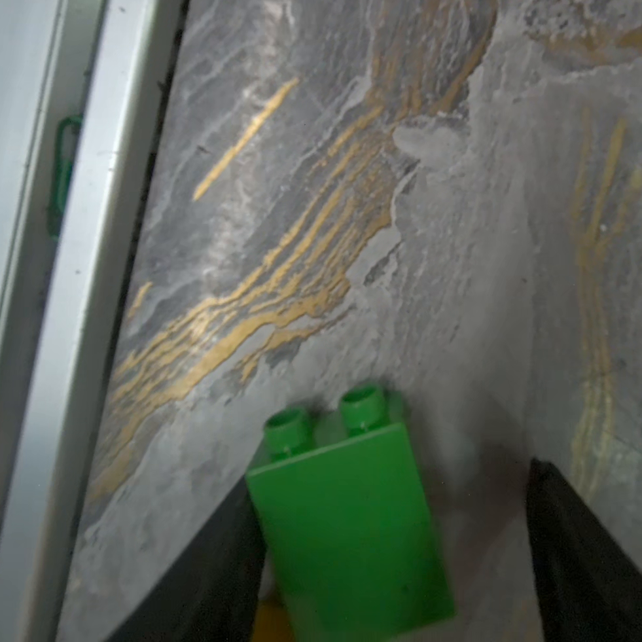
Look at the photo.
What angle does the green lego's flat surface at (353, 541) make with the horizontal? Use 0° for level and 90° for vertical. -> 2 degrees
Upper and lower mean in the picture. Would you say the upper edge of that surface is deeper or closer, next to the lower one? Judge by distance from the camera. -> closer
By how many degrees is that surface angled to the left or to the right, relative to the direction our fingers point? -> 2 degrees left
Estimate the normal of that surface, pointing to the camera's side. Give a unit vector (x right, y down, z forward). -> (-0.18, 0.21, -0.96)
